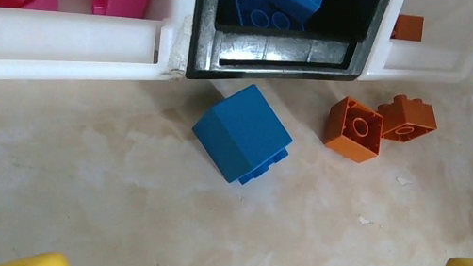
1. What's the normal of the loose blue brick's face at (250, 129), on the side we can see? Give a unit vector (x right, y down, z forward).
x=0.38, y=-0.35, z=-0.86
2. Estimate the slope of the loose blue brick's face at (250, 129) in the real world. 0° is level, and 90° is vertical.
2°.
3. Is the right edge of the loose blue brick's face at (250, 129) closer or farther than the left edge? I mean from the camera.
Farther.
